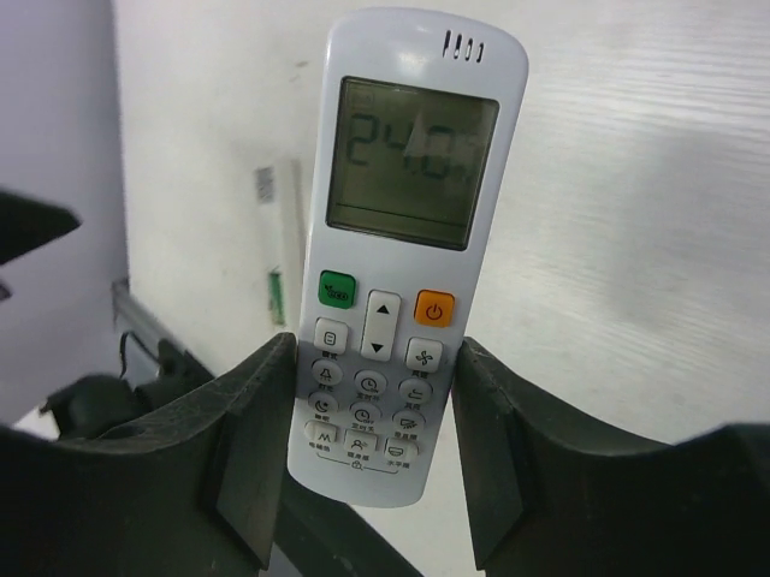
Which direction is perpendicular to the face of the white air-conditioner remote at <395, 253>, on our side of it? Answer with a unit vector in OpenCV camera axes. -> (-0.10, 0.37, -0.92)
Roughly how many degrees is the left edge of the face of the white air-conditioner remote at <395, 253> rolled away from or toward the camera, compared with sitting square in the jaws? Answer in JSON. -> {"direction": "away", "degrees": 6}
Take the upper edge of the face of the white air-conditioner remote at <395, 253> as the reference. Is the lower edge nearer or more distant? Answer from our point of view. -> more distant
